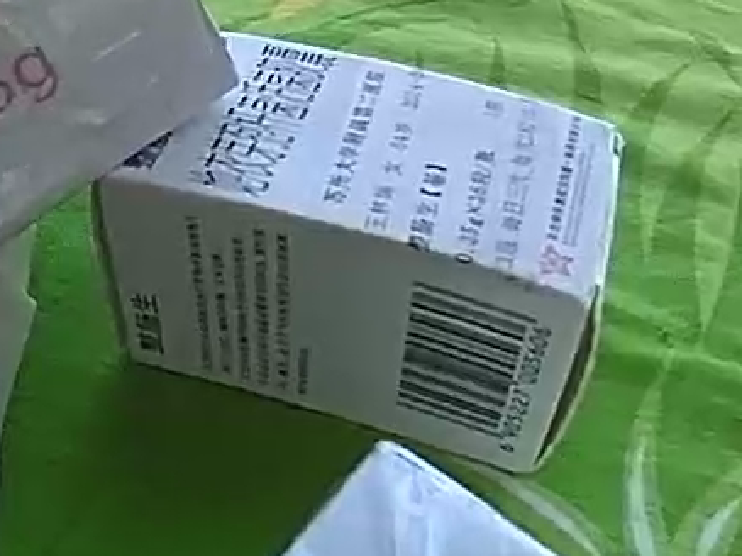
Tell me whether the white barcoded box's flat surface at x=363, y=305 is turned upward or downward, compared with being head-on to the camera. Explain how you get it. Normal (right, down, forward): [-0.28, 0.66, -0.70]
Result: downward
